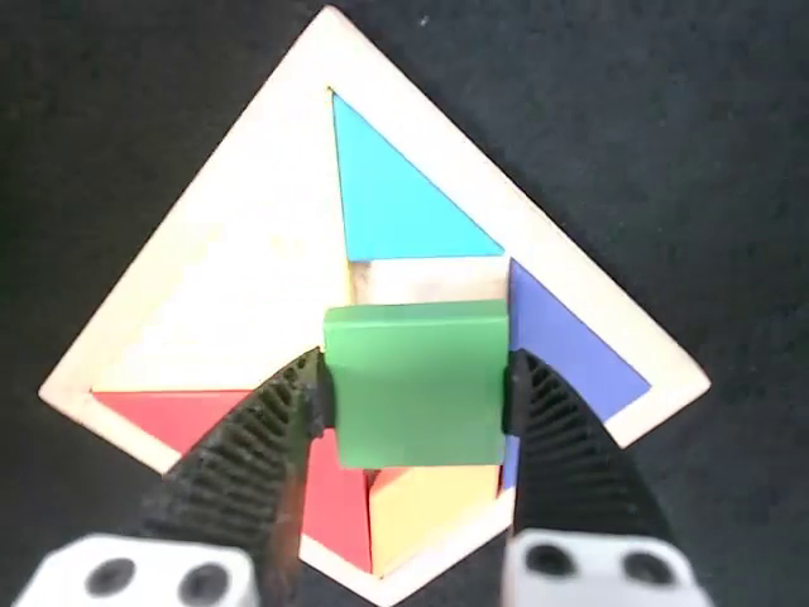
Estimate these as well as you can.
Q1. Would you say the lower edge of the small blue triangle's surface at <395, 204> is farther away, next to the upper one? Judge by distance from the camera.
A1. yes

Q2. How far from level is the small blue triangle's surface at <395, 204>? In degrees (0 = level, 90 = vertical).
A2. 2°

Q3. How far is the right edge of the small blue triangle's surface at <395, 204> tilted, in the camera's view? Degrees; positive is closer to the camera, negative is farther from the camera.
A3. 1

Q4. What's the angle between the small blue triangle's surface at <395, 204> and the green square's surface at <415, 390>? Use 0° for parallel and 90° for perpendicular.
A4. 2°

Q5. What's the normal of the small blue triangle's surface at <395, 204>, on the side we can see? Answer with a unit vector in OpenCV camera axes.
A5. (-0.01, 0.46, -0.89)

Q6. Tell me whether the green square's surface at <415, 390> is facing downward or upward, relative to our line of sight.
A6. down

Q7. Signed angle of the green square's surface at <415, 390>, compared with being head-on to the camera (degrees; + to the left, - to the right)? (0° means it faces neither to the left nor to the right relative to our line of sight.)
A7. -1

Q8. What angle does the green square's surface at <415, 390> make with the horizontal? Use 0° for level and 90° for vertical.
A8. 2°

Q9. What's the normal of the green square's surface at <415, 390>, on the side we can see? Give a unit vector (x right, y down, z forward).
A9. (0.00, 0.43, -0.90)

